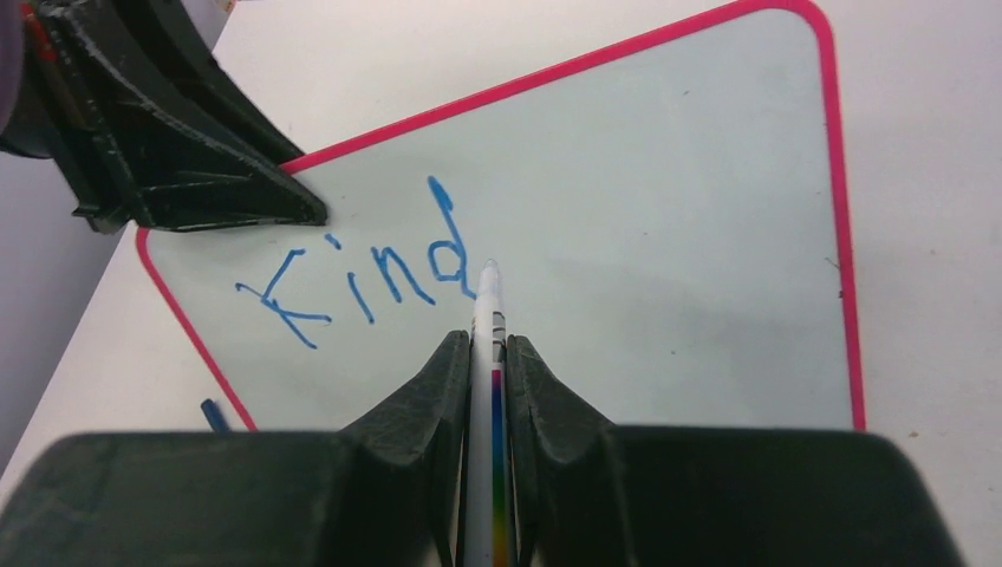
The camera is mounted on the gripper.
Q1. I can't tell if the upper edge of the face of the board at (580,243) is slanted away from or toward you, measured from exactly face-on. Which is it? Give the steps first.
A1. Normal (right, down, forward): (-0.12, 0.40, -0.91)
Result: toward

